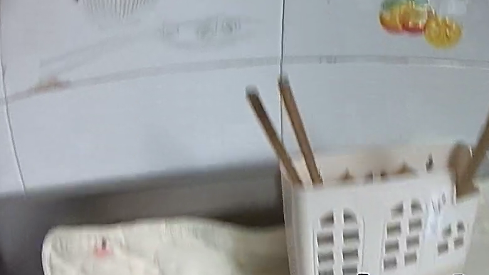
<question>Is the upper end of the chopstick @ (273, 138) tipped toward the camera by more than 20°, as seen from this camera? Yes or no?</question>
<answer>yes</answer>
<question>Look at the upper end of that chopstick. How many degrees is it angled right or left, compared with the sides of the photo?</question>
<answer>28° left</answer>
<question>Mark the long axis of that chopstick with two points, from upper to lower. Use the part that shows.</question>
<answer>(248, 88) and (299, 187)</answer>
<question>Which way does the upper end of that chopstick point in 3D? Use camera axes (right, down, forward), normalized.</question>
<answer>[-0.43, -0.70, -0.57]</answer>
